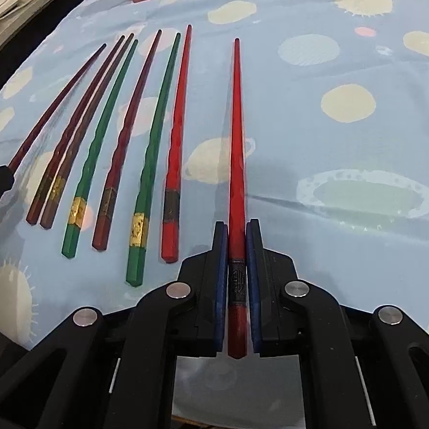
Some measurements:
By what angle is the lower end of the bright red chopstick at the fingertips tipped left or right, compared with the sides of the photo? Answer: 0 degrees
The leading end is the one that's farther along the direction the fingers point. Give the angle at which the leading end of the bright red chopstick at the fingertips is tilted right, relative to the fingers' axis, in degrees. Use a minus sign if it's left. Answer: 0
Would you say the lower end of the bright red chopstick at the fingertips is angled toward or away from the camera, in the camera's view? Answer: Toward
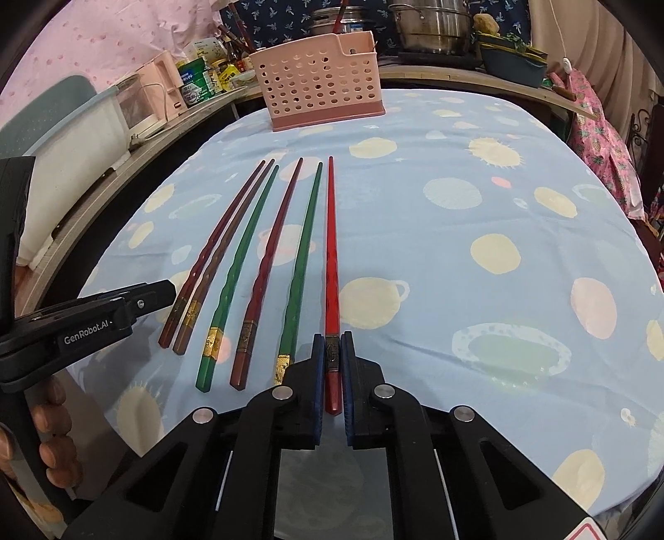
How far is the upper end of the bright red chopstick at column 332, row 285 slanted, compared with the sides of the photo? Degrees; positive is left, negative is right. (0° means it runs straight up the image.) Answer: 1
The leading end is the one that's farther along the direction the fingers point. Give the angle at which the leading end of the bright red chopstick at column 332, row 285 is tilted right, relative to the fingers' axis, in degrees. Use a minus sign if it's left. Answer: -1
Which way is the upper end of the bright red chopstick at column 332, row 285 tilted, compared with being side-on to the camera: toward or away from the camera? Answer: Away
